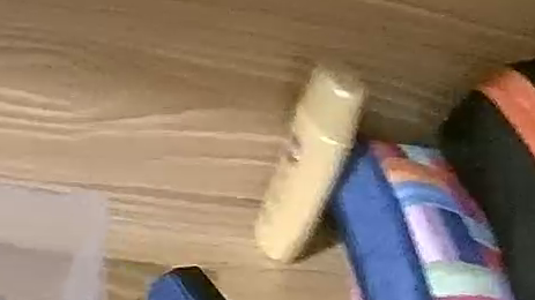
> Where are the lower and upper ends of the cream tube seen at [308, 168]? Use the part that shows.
[273, 263] and [338, 71]
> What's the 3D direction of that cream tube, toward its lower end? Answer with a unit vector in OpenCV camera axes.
(-0.26, 0.84, 0.49)
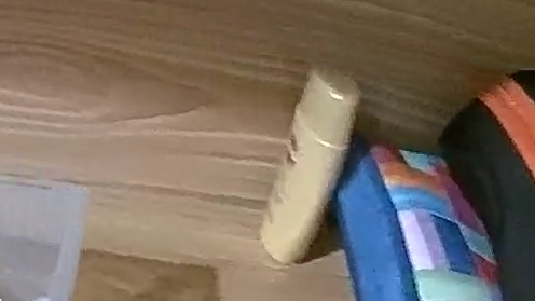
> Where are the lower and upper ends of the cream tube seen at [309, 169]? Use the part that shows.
[280, 267] and [333, 70]
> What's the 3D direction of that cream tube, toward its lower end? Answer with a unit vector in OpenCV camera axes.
(-0.21, 0.84, 0.50)
